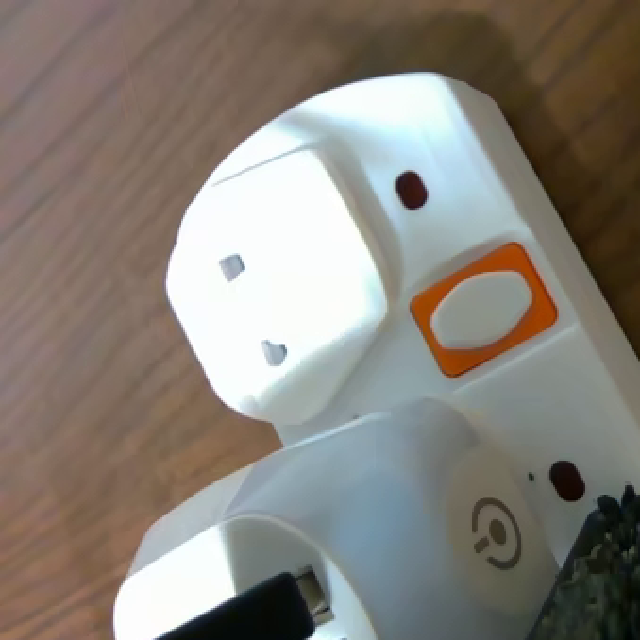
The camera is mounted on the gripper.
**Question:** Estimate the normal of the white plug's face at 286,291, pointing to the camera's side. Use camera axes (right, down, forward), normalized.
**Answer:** x=-0.70, y=0.12, z=-0.70

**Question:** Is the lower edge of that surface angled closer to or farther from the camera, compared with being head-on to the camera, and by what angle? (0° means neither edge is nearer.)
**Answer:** 7° farther from the camera

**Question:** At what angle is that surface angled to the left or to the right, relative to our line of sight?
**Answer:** 47° to the left

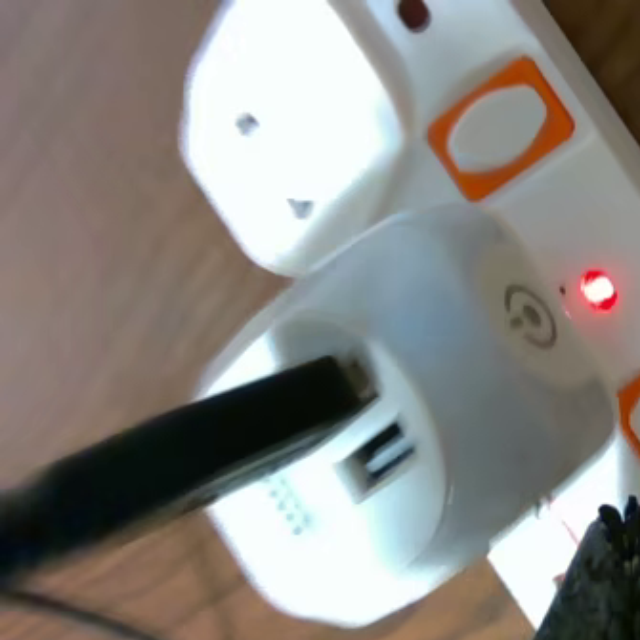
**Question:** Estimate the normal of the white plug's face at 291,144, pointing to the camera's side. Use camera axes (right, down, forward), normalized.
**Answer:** x=-0.72, y=0.23, z=-0.65

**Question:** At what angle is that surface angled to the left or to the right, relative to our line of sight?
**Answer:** 48° to the left

